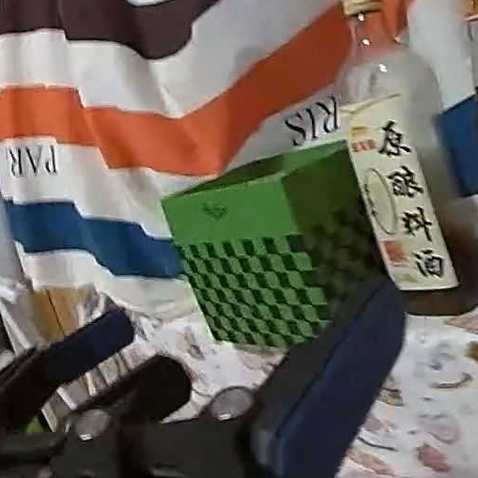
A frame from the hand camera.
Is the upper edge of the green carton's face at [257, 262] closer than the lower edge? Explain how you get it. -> Normal (right, down, forward): x=-0.71, y=0.39, z=-0.58
Result: Yep.
